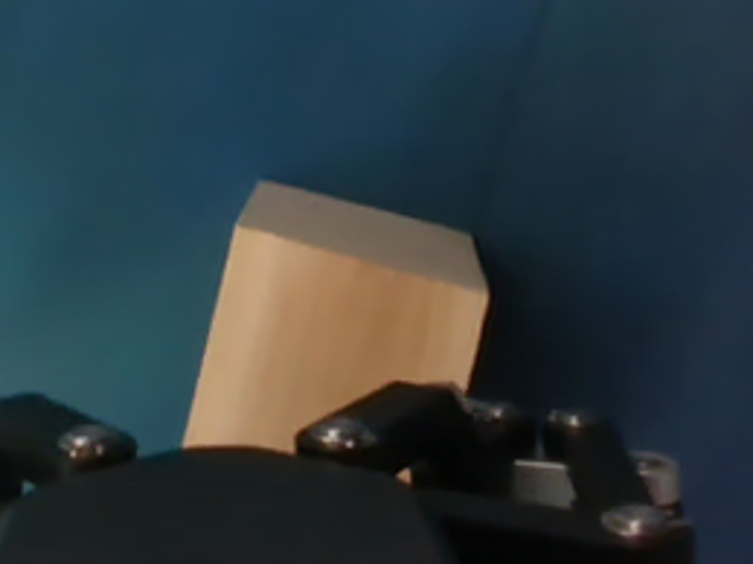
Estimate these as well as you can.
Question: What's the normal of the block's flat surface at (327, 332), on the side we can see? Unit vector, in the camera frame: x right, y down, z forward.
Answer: x=-0.03, y=0.25, z=-0.97

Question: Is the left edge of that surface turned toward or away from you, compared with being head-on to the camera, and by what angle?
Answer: 4° away.

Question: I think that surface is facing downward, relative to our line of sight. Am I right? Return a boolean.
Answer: True

